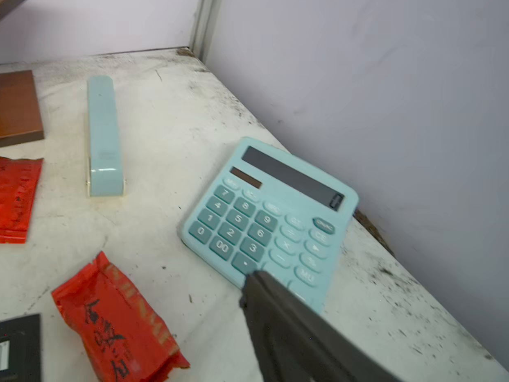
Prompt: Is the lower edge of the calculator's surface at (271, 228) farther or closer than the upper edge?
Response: Closer.

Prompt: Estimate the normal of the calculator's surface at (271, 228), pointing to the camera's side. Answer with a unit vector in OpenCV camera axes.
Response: (0.30, -0.54, -0.78)

